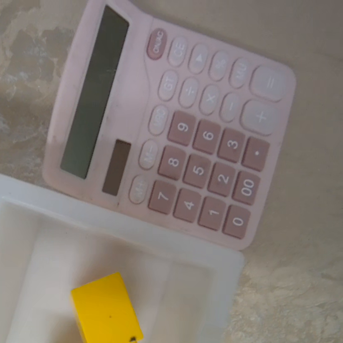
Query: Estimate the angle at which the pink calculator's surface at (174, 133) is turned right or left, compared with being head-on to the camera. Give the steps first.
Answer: Normal (right, down, forward): [0.33, -0.22, -0.92]
Result: 20° right
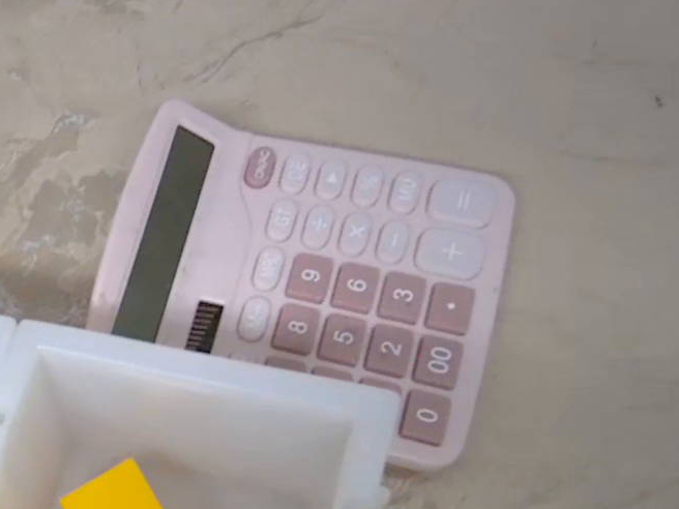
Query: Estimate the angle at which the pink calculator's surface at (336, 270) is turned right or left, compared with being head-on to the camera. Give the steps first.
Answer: Normal (right, down, forward): [0.24, -0.54, -0.81]
Result: 16° right
